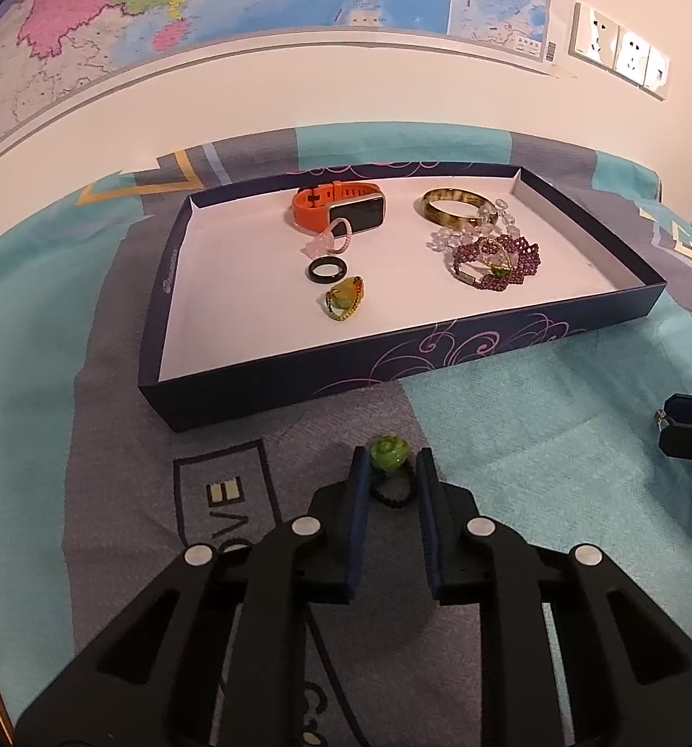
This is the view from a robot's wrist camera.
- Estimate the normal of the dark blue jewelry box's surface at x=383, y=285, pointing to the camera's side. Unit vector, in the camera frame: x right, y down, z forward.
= (-0.02, -0.60, -0.80)
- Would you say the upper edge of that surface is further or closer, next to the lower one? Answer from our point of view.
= Further
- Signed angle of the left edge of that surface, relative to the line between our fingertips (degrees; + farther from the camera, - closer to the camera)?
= -4
